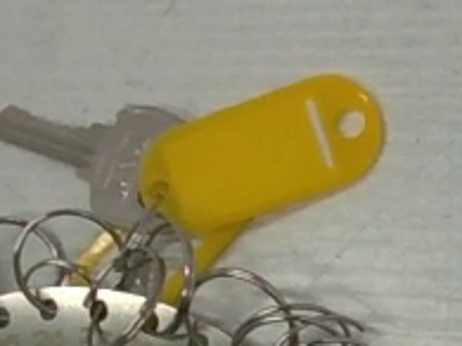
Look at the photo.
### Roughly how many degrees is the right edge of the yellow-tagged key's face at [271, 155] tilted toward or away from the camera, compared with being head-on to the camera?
15 degrees toward

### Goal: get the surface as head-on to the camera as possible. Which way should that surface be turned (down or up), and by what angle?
turn it 11 degrees down

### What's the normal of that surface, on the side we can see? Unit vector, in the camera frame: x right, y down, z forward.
x=-0.30, y=-0.16, z=-0.94

